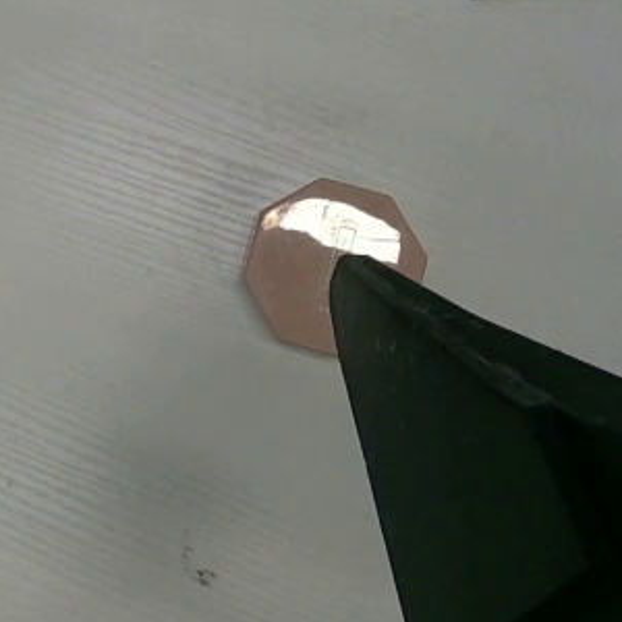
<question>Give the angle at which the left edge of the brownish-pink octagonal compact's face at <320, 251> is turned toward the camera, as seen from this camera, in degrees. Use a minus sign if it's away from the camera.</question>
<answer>8</answer>
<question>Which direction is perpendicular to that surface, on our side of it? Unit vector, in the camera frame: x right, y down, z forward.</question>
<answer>[0.13, 0.02, -0.99]</answer>
